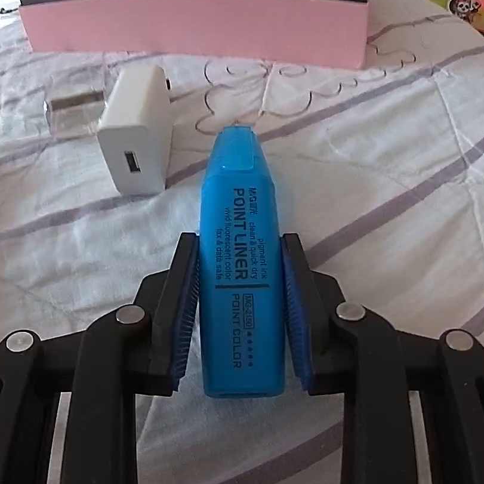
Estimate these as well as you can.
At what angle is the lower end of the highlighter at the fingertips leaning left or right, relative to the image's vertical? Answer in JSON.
{"direction": "right", "degrees": 2}
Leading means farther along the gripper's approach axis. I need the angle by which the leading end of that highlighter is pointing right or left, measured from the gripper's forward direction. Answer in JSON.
{"direction": "left", "degrees": 1}
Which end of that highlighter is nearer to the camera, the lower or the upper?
The lower end.
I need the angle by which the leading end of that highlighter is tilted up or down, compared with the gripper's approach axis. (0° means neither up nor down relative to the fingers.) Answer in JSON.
{"direction": "up", "degrees": 33}
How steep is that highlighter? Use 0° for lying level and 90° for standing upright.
7°.
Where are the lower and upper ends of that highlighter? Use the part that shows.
(245,397) and (237,126)
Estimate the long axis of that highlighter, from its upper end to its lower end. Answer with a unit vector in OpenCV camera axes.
x=0.03, y=0.88, z=-0.47
